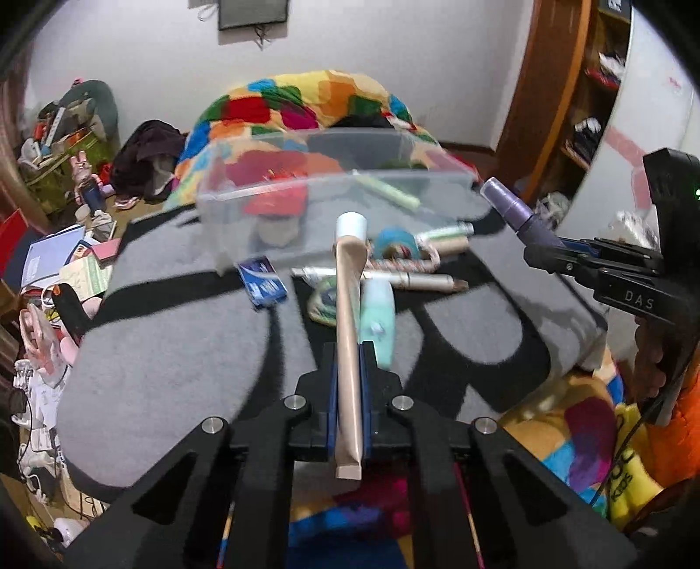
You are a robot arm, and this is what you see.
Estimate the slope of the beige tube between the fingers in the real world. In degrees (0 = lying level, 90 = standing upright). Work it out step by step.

Ends: lower [346, 479]; upper [351, 212]
Axis, upper to lower (right, down, forward): (-0.01, 0.70, -0.72)
Up: (0.08, -0.69, -0.72)
Result: 2 deg

